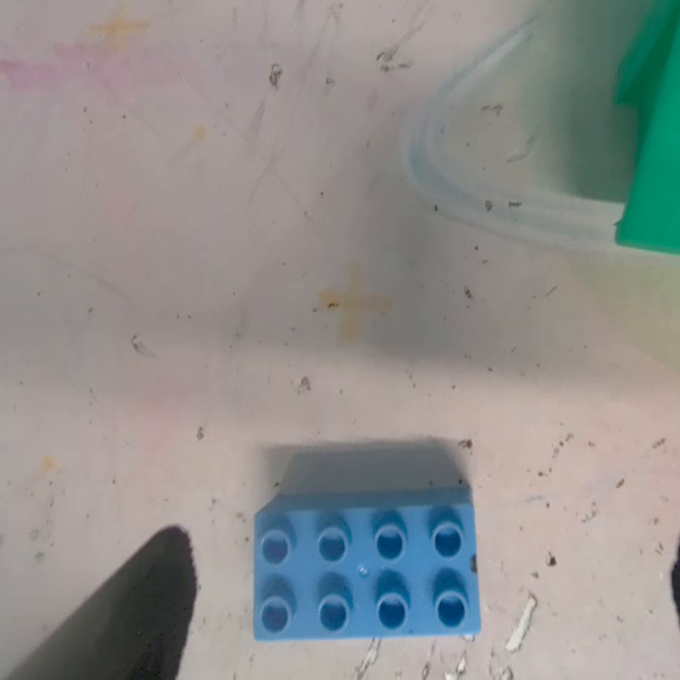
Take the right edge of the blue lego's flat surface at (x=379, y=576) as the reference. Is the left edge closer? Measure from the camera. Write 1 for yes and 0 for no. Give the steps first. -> Normal (right, down, forward): (-0.22, -0.09, -0.97)
Result: 0
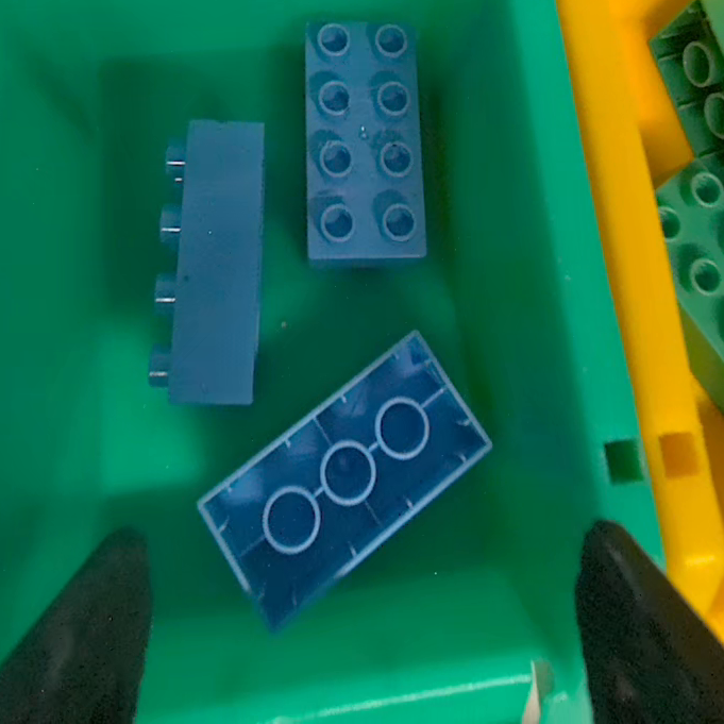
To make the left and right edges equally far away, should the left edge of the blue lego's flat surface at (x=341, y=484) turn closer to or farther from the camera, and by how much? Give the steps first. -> Normal (right, down, forward): (0.09, -0.06, -0.99)
Result: Turn it 4° farther from the camera.
